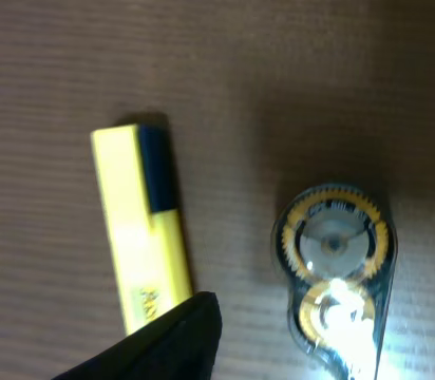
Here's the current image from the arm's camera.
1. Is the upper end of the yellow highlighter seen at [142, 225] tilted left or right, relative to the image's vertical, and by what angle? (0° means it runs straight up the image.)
left by 7°
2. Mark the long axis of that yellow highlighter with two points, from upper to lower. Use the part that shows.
[130, 125] and [155, 326]
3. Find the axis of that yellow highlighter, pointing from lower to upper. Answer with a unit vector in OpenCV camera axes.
(-0.09, -0.99, -0.06)
